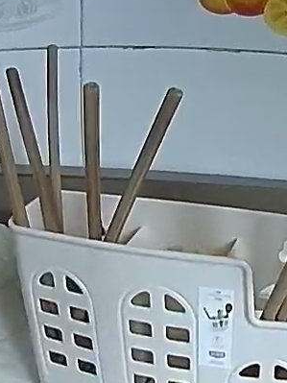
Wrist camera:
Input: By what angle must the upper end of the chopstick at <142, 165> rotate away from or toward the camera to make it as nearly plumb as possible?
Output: turn it 17 degrees away from the camera
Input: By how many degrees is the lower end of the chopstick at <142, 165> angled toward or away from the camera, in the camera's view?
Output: 33 degrees away
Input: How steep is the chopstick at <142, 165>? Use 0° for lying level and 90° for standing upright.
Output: 64 degrees
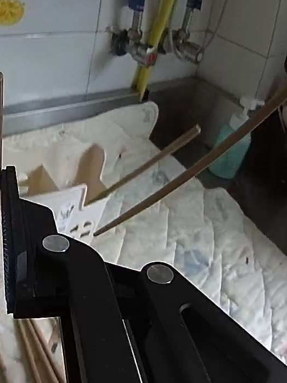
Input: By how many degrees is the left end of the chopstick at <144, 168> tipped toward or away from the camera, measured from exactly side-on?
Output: 24 degrees away
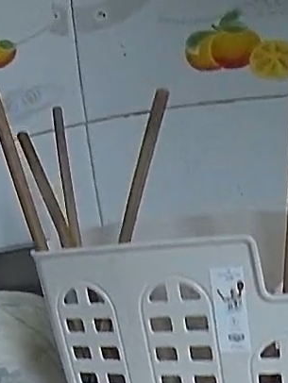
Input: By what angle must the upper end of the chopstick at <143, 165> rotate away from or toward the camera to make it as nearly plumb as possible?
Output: turn it 16 degrees away from the camera
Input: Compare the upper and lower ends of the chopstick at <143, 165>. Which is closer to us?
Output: upper
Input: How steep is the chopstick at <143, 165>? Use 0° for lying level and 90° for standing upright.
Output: 64 degrees
